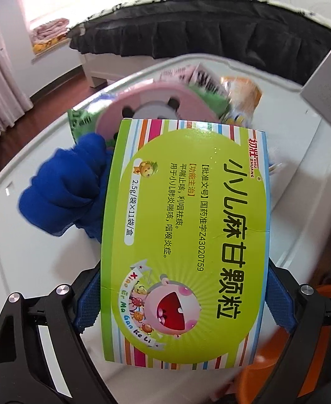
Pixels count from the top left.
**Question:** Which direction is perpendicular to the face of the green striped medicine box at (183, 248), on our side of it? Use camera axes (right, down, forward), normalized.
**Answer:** x=-0.07, y=-0.21, z=-0.98

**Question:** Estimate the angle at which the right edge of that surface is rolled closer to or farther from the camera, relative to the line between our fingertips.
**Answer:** Farther from the camera by 1°

